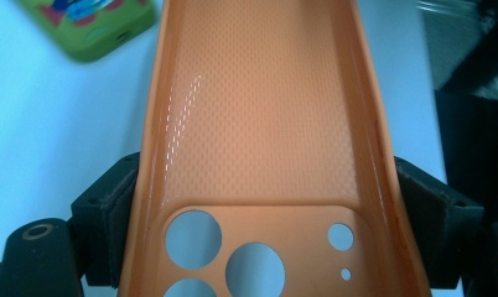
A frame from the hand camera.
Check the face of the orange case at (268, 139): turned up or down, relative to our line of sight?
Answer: Up
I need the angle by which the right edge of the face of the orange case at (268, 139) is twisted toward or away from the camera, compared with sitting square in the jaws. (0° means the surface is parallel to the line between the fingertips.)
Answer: 0 degrees
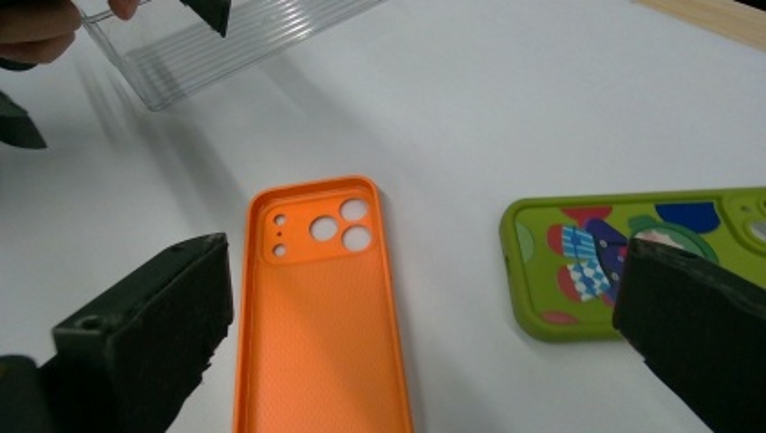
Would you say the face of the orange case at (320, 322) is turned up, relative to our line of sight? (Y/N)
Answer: Y
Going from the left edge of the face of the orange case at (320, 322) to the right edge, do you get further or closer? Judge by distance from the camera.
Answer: Closer
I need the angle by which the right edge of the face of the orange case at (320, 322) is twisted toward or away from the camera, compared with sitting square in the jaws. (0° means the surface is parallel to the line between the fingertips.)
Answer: Toward the camera by 6 degrees
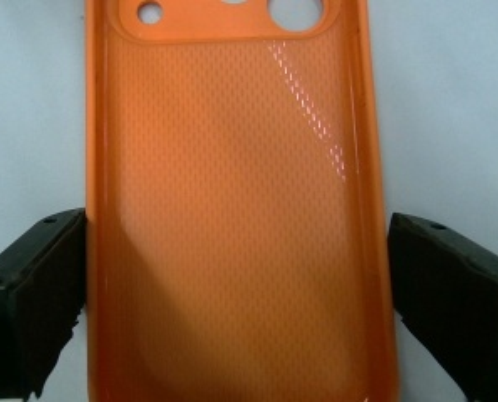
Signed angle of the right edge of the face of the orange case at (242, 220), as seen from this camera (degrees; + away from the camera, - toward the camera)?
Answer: 5
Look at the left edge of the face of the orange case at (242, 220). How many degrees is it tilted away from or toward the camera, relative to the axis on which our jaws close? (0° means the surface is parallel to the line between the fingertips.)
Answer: Away from the camera by 2 degrees
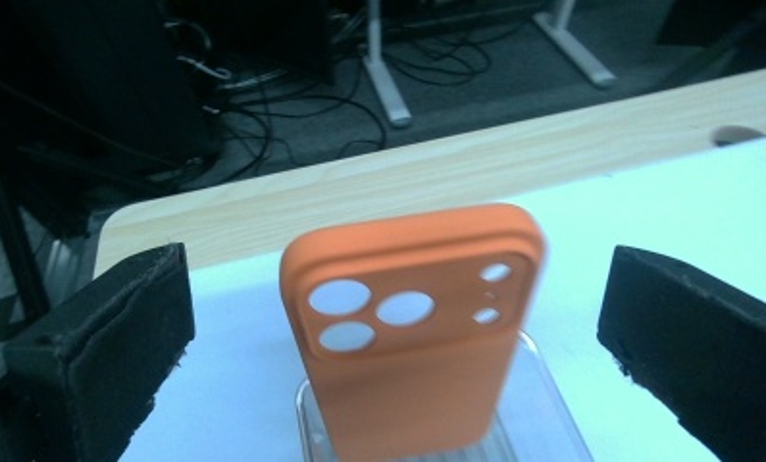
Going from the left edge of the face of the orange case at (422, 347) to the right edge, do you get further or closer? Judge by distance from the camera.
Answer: Further
